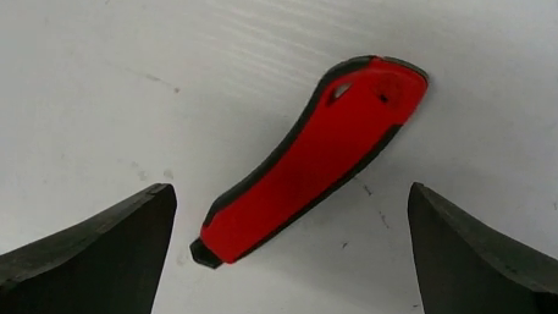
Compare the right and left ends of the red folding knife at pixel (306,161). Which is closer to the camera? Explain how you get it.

Ends: right (409,59); left (201,266)
Axis, left to right (right, down, forward): (0.60, -0.62, -0.50)
Result: Right

